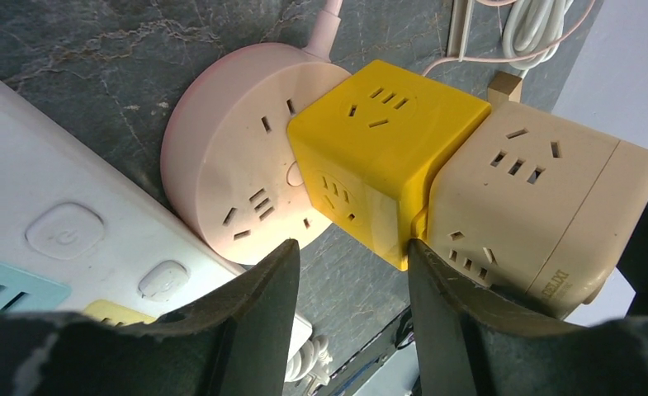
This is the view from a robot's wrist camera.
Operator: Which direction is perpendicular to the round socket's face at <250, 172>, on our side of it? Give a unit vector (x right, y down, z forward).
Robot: [0.68, 0.46, -0.57]
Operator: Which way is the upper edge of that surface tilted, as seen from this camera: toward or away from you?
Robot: Toward me.
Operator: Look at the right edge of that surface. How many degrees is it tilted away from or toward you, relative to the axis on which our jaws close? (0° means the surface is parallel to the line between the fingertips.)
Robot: 46 degrees away from me.
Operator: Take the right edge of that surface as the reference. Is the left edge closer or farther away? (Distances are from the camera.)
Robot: Closer.
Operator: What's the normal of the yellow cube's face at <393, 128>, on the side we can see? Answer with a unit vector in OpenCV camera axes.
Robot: [-0.19, -0.57, -0.80]
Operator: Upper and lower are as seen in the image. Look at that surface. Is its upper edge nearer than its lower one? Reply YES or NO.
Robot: NO
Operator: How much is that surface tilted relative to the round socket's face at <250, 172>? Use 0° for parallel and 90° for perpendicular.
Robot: 86 degrees.
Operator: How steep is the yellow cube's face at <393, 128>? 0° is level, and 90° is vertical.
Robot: 87 degrees.
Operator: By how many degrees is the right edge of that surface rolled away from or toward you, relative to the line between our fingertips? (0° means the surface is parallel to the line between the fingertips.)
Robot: 7 degrees toward me.
